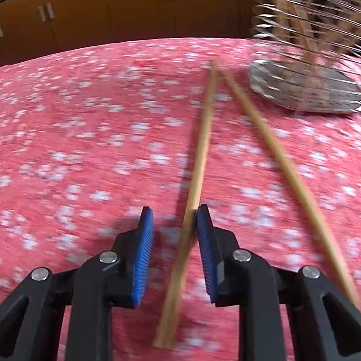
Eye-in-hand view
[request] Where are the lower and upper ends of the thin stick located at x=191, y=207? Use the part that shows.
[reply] x=161, y=347 and x=214, y=62
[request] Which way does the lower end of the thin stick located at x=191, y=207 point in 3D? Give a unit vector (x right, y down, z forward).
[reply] x=-0.19, y=0.83, z=-0.53
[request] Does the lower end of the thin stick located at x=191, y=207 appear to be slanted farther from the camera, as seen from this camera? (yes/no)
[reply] no
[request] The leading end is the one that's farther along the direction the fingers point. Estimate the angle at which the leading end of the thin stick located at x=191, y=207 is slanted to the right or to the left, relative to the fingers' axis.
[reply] 14° to the right
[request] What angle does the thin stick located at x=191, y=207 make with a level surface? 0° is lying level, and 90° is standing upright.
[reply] 0°
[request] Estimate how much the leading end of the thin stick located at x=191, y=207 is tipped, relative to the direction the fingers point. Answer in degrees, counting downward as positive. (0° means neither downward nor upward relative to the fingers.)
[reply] -36
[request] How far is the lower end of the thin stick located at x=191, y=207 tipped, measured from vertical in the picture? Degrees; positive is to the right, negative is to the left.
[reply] -11
